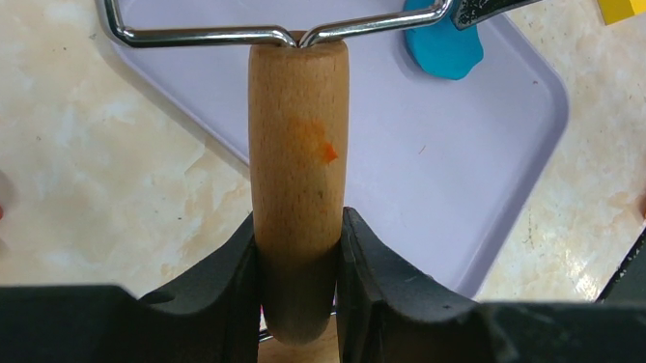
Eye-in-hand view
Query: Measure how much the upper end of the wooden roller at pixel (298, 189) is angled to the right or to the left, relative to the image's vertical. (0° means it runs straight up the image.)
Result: 0 degrees
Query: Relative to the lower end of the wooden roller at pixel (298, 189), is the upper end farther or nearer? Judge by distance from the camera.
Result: nearer
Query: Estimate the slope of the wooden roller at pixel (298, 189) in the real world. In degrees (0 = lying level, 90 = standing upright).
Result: 26 degrees
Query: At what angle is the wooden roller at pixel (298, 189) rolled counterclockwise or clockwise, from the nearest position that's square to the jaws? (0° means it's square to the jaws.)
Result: 1 degree CW
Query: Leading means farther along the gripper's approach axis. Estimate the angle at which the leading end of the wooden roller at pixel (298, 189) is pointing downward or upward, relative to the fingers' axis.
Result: 64 degrees up
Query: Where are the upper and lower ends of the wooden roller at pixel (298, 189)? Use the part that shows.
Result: (299, 41) and (297, 344)
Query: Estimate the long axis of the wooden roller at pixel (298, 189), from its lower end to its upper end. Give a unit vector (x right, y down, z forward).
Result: (0.03, -0.90, -0.43)
